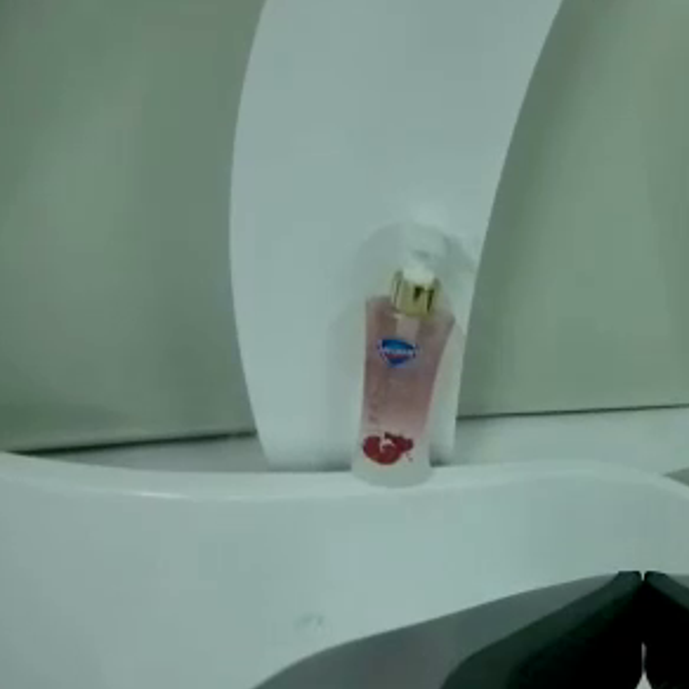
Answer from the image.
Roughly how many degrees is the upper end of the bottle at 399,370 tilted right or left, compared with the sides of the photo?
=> 8 degrees right
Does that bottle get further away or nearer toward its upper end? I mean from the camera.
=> nearer
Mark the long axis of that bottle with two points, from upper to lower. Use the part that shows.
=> 420,257 and 389,484
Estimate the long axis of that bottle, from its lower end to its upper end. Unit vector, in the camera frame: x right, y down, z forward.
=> (0.08, -0.92, -0.38)
